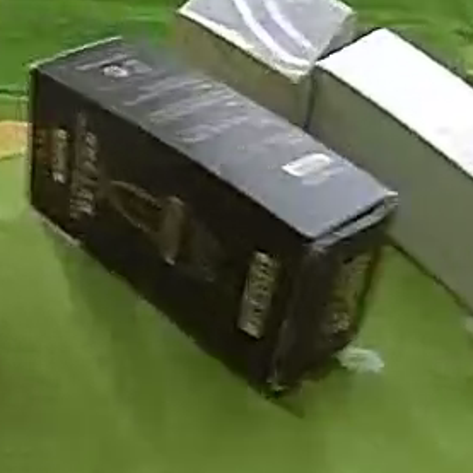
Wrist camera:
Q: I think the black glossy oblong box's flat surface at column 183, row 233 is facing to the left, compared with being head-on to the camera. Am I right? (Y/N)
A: Y
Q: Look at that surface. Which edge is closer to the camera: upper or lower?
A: Upper.
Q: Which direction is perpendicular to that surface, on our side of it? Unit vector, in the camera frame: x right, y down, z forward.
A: x=-0.59, y=0.31, z=-0.74
